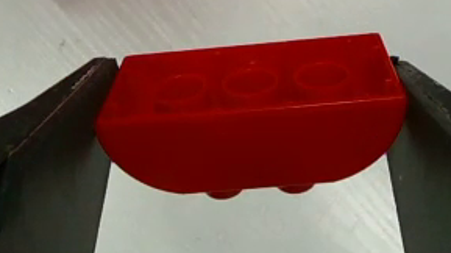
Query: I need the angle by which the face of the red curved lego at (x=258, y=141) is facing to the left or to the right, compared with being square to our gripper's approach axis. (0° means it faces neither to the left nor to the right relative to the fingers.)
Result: 0°
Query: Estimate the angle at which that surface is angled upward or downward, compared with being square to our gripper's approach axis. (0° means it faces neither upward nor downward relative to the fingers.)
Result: Up by 22°
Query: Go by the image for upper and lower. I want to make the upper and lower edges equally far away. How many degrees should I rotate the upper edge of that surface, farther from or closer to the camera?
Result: Turn it farther from the camera by 42°
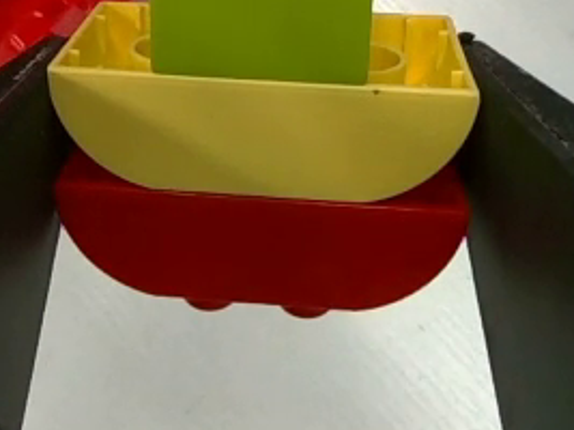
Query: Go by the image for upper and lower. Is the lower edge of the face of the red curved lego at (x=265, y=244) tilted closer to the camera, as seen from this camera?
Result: No
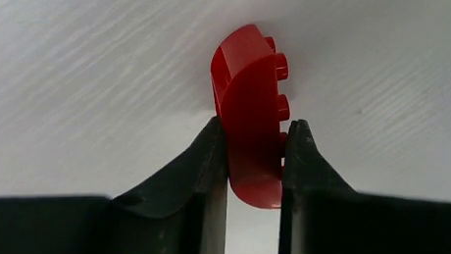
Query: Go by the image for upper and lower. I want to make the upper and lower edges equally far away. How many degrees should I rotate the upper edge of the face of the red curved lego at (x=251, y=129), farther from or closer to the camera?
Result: Turn it farther from the camera by 30°
